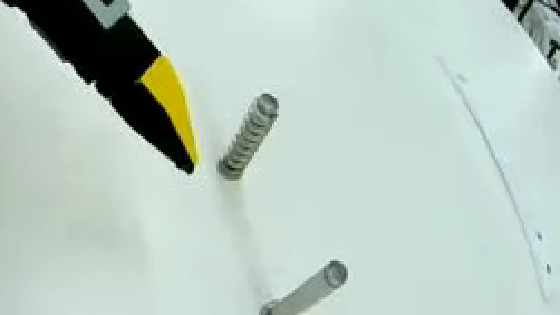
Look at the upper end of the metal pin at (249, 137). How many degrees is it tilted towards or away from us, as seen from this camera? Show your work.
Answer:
Ends: upper (272, 95); lower (225, 178)
Axis, lower to upper (right, down, forward): (0.44, -0.60, -0.67)
Result: towards by 43°
